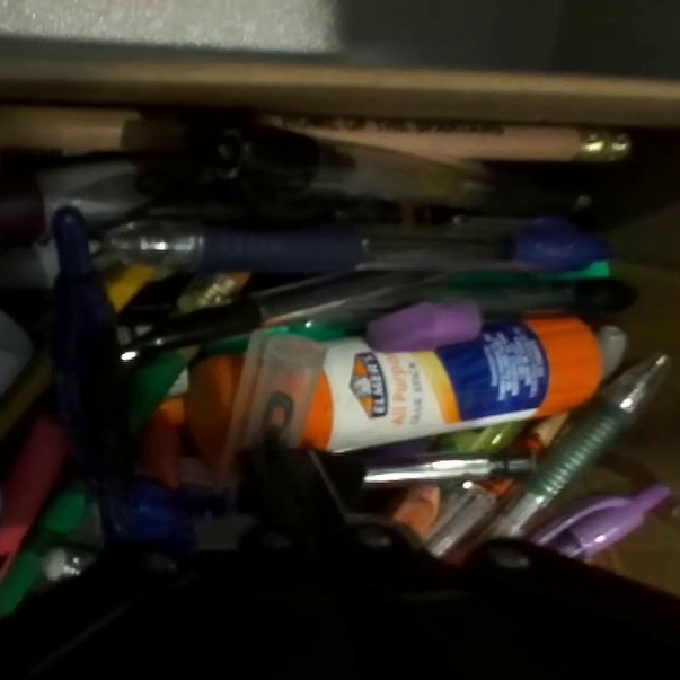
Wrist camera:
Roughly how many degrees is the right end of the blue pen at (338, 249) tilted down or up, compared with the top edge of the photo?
0 deg
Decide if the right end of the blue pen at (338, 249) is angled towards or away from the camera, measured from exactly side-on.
away
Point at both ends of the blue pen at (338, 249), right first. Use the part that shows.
(611, 251) and (102, 248)
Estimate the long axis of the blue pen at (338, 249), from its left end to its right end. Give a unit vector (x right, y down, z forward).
(0.74, -0.04, 0.67)
